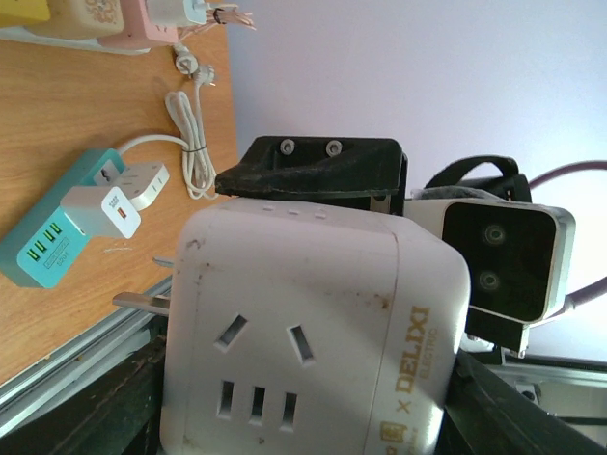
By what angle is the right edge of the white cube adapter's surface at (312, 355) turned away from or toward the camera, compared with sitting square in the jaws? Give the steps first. Normal (right, down, forward): [-0.07, 0.11, -0.99]
Line between the fingertips: [1.00, 0.01, 0.01]
Result: 5° toward
